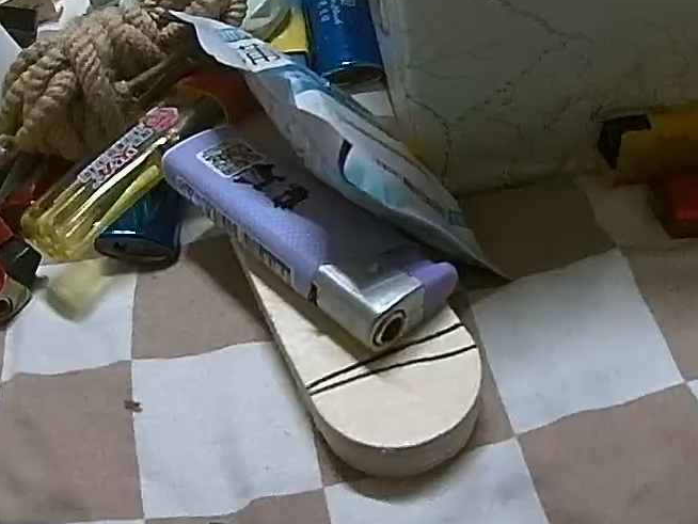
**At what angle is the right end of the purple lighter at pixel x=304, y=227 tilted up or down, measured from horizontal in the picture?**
39 deg down

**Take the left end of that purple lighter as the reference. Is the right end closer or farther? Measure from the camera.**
closer

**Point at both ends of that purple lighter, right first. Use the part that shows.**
x=427, y=328 and x=183, y=127

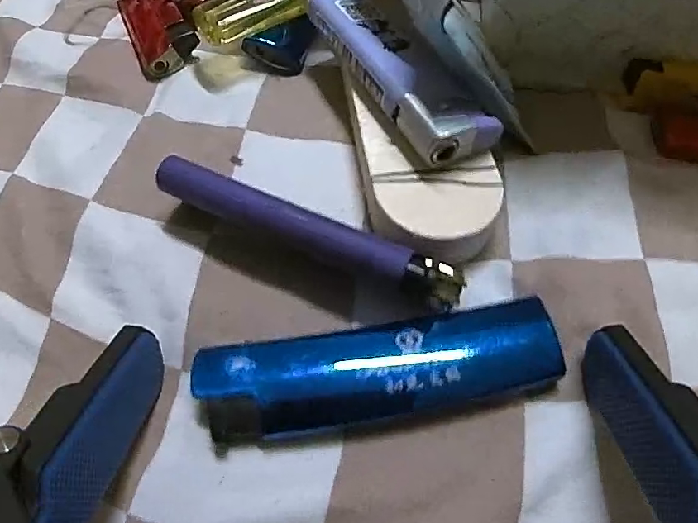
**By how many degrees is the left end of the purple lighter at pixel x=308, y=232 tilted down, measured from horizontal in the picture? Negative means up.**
-22

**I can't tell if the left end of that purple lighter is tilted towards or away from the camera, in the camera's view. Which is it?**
away

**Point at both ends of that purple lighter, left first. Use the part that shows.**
x=158, y=167 and x=461, y=293

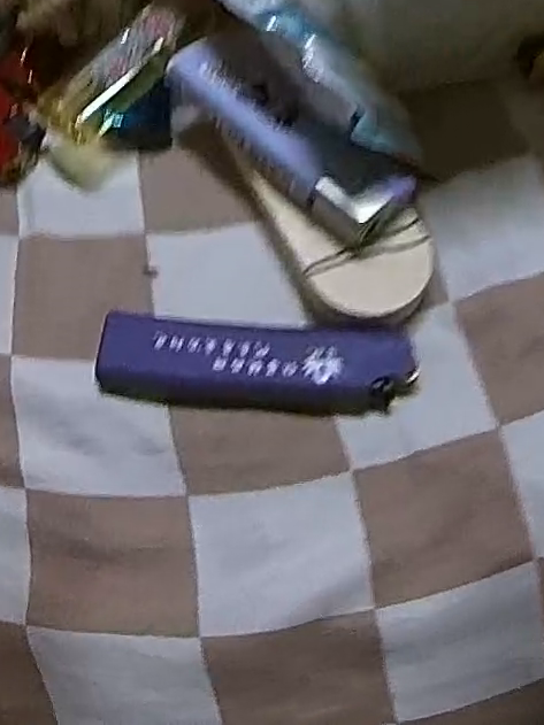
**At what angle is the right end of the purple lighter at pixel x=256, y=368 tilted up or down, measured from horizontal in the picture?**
4 deg down

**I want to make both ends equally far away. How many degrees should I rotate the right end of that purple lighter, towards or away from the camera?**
turn it 3 deg away from the camera

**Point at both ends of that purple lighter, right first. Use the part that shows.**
x=415, y=373 and x=97, y=351

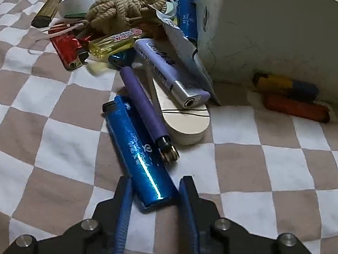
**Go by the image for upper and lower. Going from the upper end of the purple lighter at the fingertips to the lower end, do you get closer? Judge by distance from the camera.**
yes

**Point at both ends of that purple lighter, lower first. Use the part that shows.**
x=174, y=161 and x=123, y=66

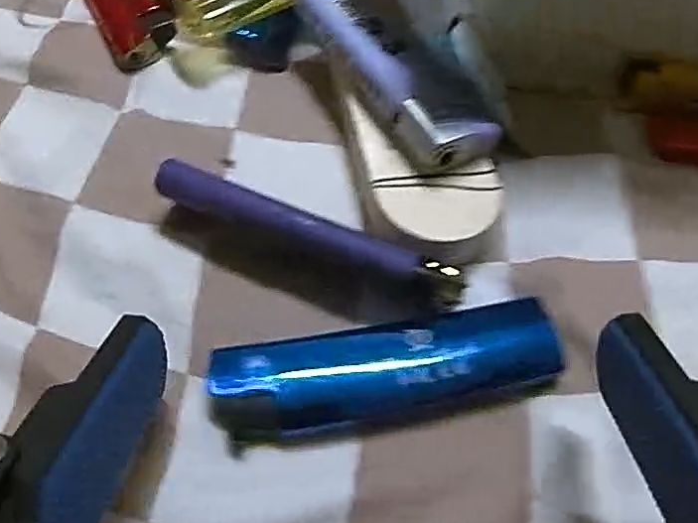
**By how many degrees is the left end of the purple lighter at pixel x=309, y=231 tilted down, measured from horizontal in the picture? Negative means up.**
-21

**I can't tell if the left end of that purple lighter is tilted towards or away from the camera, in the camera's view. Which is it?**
away

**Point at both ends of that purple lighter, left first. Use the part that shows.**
x=156, y=171 and x=463, y=287

